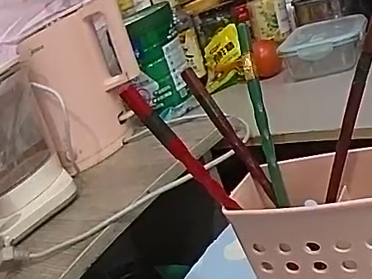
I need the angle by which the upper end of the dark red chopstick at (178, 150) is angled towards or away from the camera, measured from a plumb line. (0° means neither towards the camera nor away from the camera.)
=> towards by 7°
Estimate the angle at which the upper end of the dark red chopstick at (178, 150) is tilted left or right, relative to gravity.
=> left by 19°
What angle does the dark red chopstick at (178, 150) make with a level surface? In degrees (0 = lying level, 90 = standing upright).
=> 70°
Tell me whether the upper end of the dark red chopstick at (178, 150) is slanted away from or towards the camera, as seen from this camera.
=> towards
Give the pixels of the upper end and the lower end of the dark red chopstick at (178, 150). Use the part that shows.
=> (122, 87) and (238, 212)
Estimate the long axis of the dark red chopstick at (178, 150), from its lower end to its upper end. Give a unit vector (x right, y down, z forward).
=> [-0.64, -0.67, -0.37]
